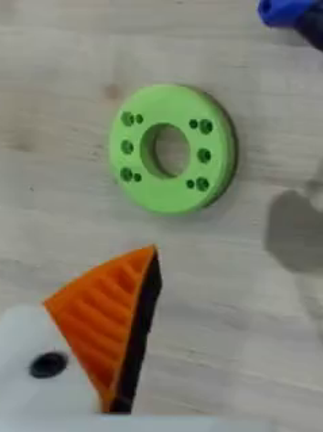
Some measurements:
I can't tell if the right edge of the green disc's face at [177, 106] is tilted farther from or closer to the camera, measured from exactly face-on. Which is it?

Closer to the camera

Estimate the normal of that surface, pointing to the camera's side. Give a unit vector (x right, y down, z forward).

x=-0.47, y=0.14, z=-0.87

